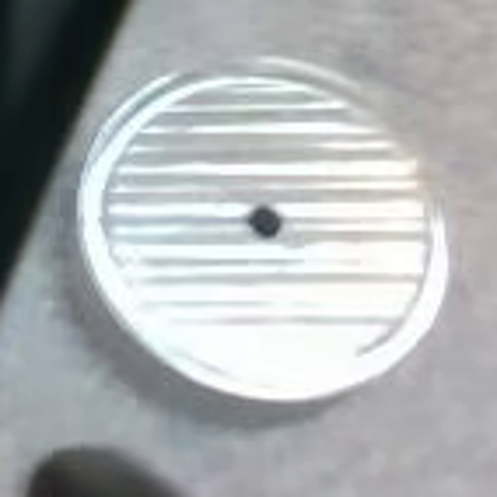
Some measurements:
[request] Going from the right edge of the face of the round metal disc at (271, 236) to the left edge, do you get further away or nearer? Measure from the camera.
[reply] Nearer.
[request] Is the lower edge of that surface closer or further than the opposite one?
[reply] Closer.
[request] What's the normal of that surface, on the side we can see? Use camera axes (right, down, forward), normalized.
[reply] (0.18, -0.22, -0.96)
